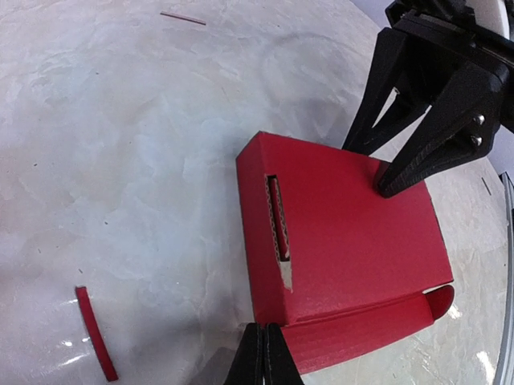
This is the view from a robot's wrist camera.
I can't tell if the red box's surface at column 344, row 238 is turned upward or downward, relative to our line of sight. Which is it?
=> Up
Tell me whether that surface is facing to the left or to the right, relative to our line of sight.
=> Right
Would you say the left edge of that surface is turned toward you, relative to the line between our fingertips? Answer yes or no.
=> Yes
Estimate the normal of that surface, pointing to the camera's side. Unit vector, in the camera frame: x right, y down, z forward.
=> [0.41, -0.41, -0.81]
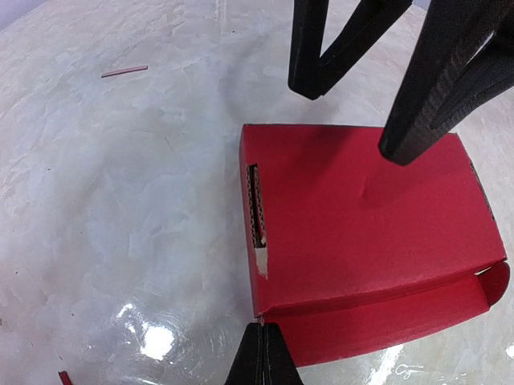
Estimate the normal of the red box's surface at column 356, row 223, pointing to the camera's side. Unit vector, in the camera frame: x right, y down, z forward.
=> [0.06, -0.46, -0.89]
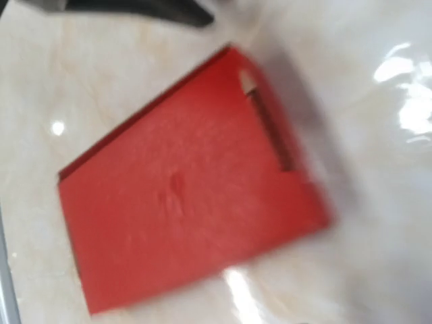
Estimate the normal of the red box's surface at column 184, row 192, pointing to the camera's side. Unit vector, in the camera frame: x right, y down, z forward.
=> [-0.46, -0.09, -0.88]
